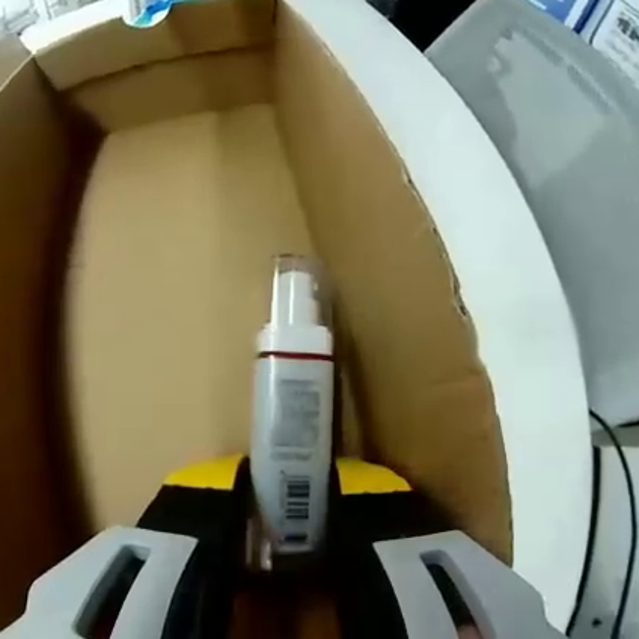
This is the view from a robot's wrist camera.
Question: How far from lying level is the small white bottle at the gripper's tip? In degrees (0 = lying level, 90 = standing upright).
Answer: 6 deg

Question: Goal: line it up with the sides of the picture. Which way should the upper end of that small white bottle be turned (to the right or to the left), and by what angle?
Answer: turn it left by 1 deg

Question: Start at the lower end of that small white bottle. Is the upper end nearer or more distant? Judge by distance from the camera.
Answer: more distant

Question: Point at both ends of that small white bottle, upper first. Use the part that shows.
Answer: (297, 255) and (289, 555)

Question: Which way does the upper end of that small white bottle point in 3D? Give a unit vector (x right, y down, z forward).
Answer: x=-0.01, y=-0.92, z=0.39

